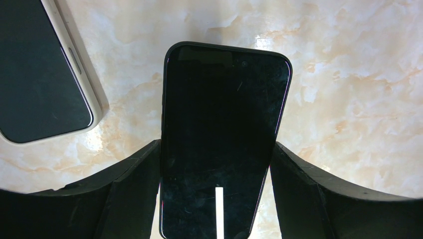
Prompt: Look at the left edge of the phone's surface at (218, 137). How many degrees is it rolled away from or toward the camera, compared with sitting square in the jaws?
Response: 6° toward

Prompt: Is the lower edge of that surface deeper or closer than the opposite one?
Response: deeper

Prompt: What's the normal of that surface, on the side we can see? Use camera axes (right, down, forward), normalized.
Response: x=0.09, y=0.34, z=-0.94

